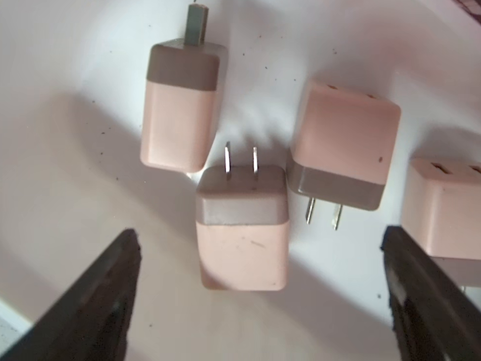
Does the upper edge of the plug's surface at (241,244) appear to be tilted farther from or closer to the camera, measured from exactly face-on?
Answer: closer
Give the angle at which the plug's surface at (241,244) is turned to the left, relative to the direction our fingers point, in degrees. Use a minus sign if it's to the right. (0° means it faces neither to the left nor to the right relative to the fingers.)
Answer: 1
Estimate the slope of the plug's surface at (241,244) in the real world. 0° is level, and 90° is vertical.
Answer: 2 degrees
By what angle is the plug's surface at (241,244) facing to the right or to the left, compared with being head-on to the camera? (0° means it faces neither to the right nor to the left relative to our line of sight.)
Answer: 6 degrees left
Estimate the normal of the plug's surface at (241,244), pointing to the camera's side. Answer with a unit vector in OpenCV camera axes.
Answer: [-0.09, 0.45, -0.89]
